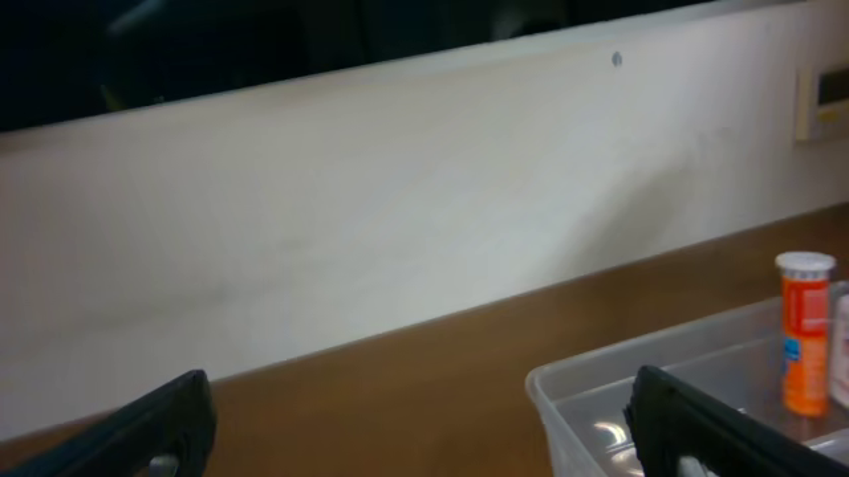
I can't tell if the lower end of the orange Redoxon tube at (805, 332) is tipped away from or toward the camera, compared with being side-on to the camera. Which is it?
Away.
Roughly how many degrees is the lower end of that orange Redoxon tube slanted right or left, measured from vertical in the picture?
1 deg left.
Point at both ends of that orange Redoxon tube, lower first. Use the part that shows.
(804, 416) and (807, 252)
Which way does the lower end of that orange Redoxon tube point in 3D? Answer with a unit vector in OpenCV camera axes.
(0.16, 0.97, 0.19)
